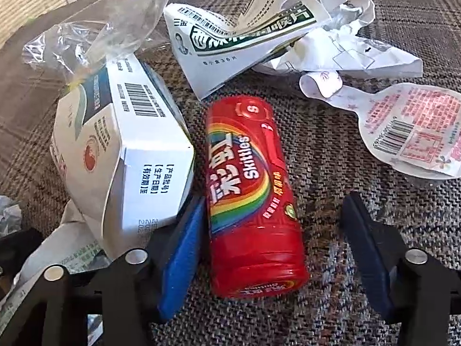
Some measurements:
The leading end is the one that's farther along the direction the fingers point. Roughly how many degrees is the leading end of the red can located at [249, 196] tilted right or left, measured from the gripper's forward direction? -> 8° left.
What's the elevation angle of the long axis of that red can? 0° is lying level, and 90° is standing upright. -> 0°.
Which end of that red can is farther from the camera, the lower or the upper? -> Upper.
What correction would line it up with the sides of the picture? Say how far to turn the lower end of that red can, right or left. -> Turn it 5° left.
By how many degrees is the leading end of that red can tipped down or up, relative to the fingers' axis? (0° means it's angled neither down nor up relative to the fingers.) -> 33° up.
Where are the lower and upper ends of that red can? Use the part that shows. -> [259, 296] and [242, 95]
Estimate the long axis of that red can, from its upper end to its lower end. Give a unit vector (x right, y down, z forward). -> (0.02, 0.83, -0.56)
